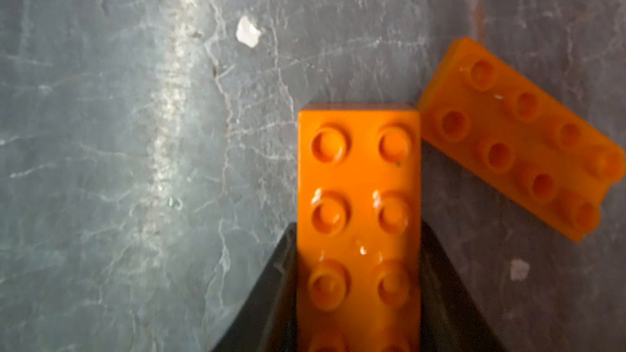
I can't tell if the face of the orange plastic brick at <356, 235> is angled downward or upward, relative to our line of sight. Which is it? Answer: Down
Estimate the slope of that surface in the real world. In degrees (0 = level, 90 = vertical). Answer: 8°
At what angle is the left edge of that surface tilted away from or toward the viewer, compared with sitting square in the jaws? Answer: Away by 2°
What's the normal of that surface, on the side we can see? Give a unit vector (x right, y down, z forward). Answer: x=-0.14, y=0.23, z=-0.96
